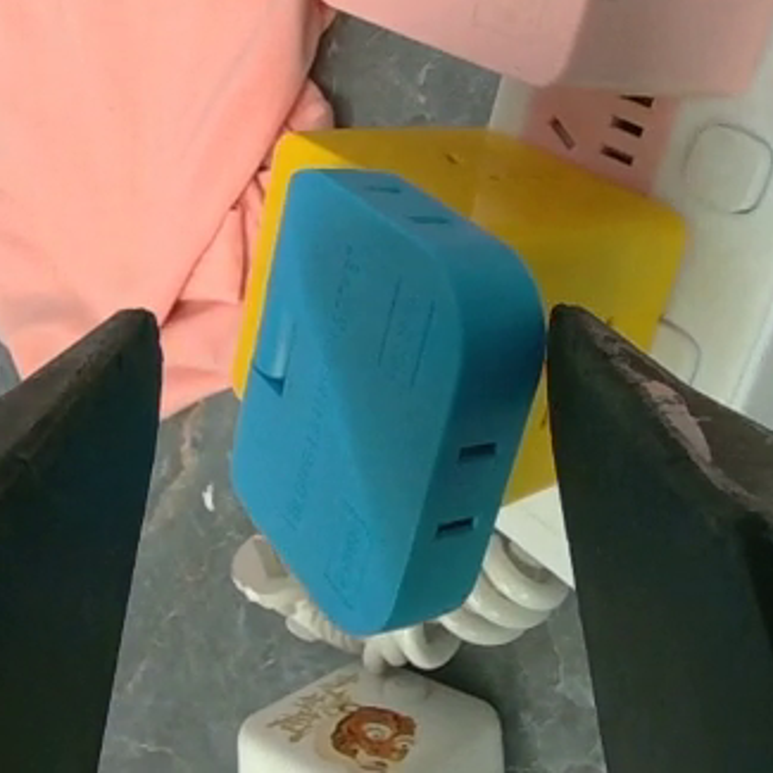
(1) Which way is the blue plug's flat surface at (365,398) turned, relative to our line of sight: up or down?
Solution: Down
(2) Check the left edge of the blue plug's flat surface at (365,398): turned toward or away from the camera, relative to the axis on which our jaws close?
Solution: Away from the camera
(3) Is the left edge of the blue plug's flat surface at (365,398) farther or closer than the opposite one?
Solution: Farther
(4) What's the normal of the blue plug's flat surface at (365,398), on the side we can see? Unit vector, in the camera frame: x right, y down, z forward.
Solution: x=-0.79, y=0.10, z=-0.61
